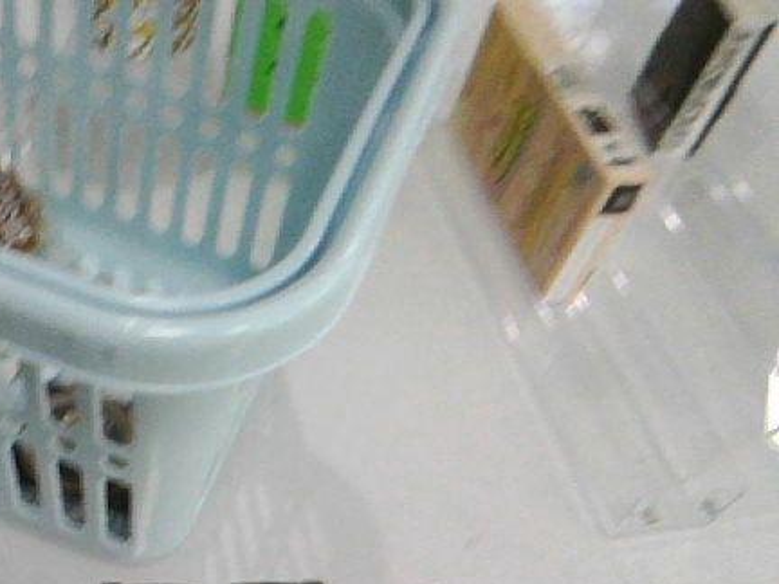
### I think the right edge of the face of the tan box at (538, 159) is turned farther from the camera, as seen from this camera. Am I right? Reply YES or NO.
NO

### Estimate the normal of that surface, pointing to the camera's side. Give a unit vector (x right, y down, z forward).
(-0.91, 0.03, -0.42)

